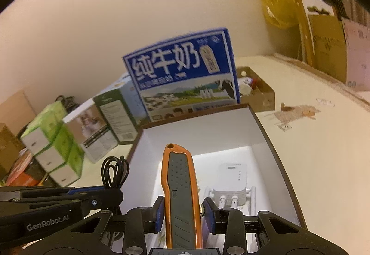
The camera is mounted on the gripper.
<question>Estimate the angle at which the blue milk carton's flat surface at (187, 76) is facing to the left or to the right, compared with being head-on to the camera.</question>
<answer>11° left</answer>
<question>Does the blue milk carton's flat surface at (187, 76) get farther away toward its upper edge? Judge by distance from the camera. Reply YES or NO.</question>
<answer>NO</answer>
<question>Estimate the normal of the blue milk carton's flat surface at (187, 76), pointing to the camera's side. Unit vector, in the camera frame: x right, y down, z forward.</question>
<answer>(-0.19, 0.56, -0.81)</answer>
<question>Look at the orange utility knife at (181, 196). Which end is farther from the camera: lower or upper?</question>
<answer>upper</answer>
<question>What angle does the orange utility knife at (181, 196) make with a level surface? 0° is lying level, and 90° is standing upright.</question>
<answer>8°</answer>
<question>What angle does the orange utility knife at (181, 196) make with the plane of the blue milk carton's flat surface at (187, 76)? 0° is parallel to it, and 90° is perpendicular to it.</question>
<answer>73°</answer>
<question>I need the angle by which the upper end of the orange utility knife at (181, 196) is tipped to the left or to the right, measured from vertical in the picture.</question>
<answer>5° left</answer>
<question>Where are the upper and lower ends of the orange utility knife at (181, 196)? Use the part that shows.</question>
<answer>(177, 143) and (185, 249)</answer>
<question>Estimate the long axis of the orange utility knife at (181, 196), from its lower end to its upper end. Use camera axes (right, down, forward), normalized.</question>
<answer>(-0.08, -0.65, 0.76)</answer>
